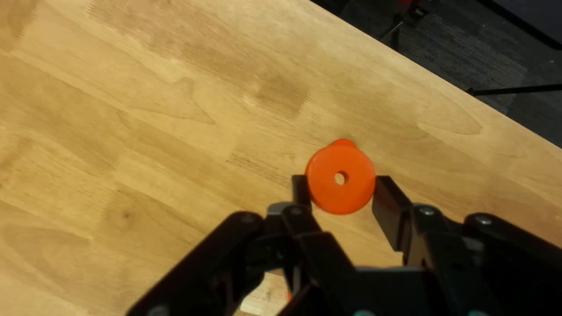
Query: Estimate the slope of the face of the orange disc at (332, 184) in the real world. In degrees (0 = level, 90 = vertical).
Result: 13 degrees.
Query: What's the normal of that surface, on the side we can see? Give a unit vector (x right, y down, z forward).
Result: [0.00, -0.17, -0.99]
